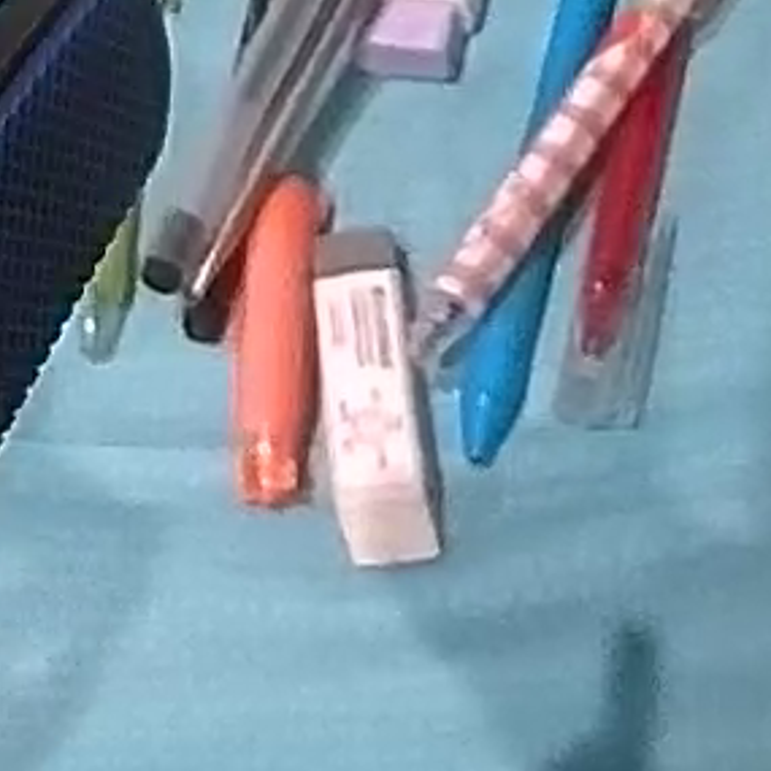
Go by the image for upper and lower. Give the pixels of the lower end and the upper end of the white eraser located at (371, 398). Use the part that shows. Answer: (393, 564) and (352, 230)
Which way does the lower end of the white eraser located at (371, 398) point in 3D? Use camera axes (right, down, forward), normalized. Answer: x=0.08, y=0.89, z=-0.46
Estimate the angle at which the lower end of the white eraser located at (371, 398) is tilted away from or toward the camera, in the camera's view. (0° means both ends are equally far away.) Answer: 27 degrees toward
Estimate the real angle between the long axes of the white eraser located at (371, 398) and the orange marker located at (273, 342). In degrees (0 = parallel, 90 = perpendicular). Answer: 9 degrees
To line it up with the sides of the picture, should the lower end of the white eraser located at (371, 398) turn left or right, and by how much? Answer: turn it 7 degrees left
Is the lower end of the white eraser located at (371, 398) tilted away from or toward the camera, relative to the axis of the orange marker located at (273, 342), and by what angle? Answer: 6 degrees toward
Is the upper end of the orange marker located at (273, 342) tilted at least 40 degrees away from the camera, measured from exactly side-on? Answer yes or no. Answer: no
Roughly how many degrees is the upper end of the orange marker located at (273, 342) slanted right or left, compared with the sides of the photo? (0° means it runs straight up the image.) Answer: 3 degrees right
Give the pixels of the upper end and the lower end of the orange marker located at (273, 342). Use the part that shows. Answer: (283, 175) and (268, 508)
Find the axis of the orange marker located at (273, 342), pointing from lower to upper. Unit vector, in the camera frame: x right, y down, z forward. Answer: x=0.03, y=-0.93, z=0.36
